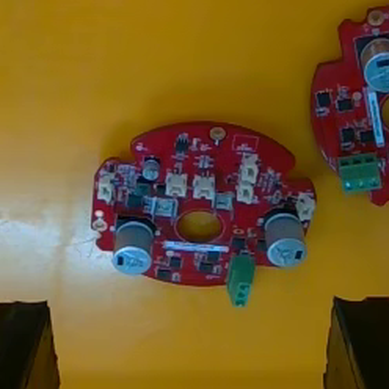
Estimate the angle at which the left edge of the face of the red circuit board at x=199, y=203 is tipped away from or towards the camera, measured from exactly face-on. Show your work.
Normal (right, down, forward): [-0.01, 0.65, -0.76]
Result: 0 degrees.
